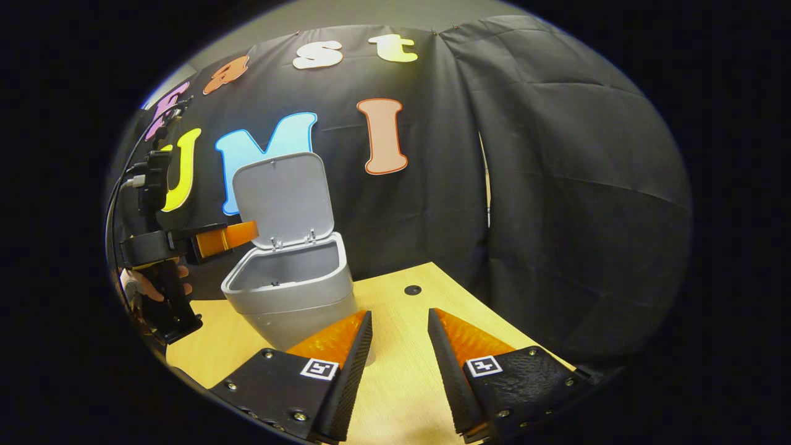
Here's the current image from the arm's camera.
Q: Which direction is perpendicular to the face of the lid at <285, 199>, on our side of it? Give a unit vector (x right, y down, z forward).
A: [0.30, 0.32, -0.90]
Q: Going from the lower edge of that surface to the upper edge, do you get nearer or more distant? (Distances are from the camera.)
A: nearer
